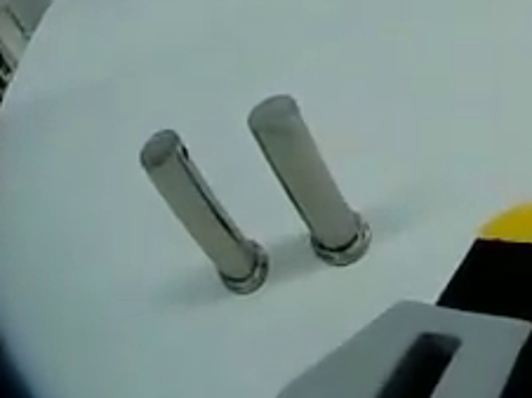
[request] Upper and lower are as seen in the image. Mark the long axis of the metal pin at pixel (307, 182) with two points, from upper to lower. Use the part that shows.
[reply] (265, 100) and (356, 260)
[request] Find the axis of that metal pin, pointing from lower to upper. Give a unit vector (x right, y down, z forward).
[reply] x=-0.44, y=-0.66, z=-0.61
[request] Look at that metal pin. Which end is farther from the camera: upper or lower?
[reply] lower
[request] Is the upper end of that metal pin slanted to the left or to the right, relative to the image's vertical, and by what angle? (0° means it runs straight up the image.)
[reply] 30° left
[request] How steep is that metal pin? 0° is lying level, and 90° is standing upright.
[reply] 88°
